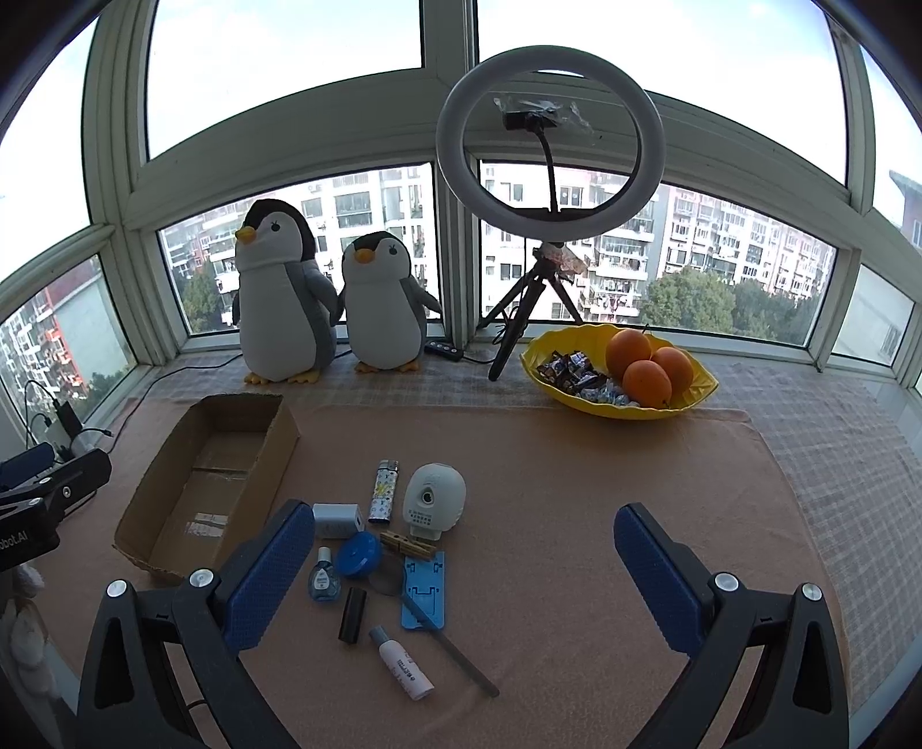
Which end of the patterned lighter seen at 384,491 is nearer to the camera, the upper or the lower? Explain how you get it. Ends: upper 389,459; lower 379,524
Axis, lower to upper (right, down, forward): x=-0.02, y=-0.56, z=0.83
Result: lower
